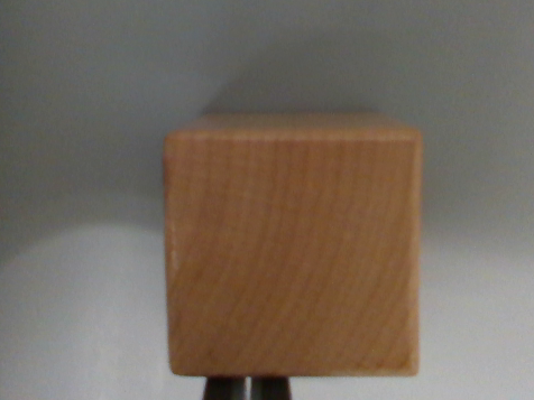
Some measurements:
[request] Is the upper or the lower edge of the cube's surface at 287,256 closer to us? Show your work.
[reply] Normal (right, down, forward): [0.00, 0.21, -0.98]
Result: upper
